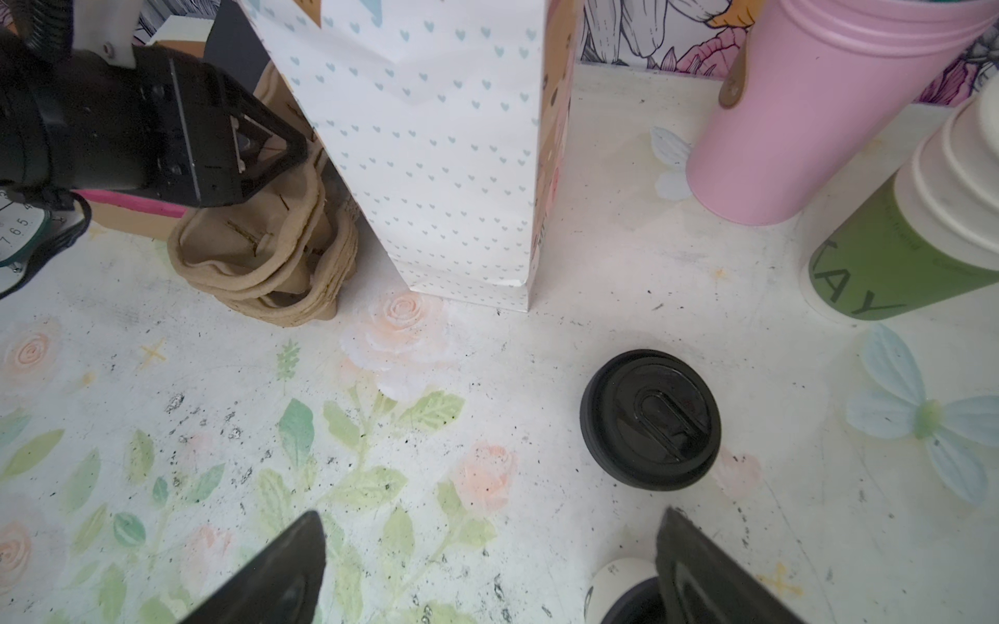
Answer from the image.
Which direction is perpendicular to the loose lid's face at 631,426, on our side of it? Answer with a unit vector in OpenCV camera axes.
[-0.03, -0.40, -0.92]
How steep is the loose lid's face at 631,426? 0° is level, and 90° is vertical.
3°.
